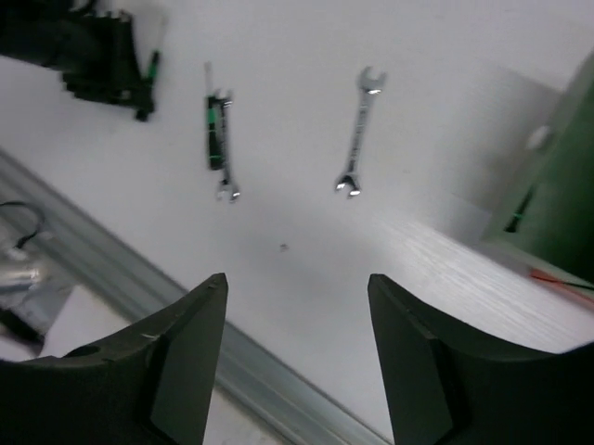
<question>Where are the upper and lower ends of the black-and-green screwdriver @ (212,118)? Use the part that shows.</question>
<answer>(209,62) and (214,170)</answer>
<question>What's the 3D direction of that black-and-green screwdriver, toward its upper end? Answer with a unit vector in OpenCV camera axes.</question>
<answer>[-0.08, -0.99, 0.14]</answer>
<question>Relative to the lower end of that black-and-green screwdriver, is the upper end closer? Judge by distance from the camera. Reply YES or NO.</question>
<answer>NO</answer>
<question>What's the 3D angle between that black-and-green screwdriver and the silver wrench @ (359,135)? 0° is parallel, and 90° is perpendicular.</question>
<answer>19 degrees</answer>
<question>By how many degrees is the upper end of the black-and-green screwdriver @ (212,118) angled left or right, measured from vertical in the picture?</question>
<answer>3 degrees left</answer>
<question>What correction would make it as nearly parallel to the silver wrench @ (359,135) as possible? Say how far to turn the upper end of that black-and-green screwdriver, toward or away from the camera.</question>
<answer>turn it 11 degrees toward the camera</answer>
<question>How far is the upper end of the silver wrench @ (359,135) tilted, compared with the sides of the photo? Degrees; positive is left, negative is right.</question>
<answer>-13</answer>
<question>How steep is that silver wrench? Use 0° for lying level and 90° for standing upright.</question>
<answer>0 degrees</answer>
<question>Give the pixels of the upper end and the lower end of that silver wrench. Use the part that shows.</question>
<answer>(374,67) and (344,196)</answer>
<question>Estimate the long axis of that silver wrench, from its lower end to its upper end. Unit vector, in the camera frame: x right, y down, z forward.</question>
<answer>[0.23, -0.97, 0.02]</answer>
